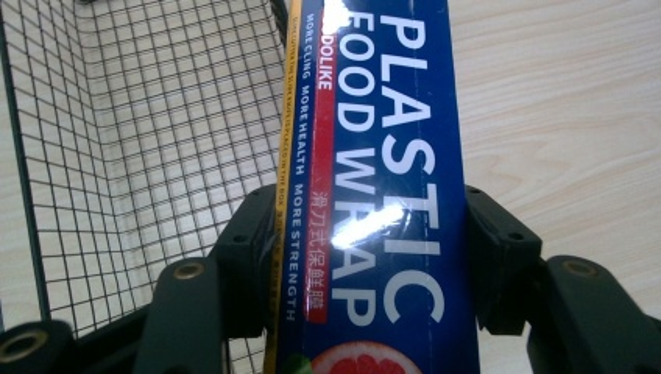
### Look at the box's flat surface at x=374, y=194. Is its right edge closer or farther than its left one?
farther

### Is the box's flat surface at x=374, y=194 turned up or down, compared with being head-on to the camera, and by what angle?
17° up

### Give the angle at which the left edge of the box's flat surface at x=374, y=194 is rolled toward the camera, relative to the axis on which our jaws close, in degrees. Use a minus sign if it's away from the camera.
6

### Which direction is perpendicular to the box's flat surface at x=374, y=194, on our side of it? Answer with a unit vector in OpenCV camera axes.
[0.11, -0.30, -0.95]

